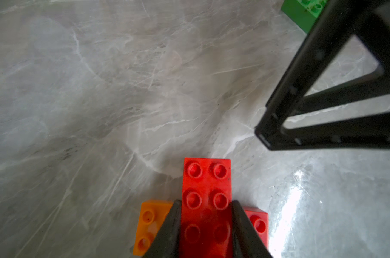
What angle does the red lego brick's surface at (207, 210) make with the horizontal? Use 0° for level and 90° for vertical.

2°

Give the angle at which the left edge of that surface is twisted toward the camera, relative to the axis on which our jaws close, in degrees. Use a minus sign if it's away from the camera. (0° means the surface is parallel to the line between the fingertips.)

3

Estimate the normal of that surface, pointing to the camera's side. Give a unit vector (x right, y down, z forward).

x=-0.02, y=-0.32, z=-0.95

